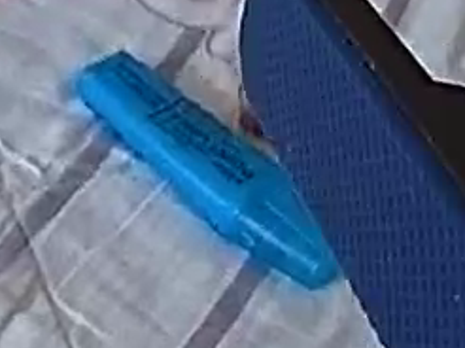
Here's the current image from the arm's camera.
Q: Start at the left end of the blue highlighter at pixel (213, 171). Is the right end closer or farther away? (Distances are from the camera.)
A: closer
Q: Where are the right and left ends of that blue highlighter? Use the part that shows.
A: (336, 280) and (89, 60)
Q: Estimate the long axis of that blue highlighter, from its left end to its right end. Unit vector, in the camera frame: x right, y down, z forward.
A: (0.68, 0.61, -0.40)
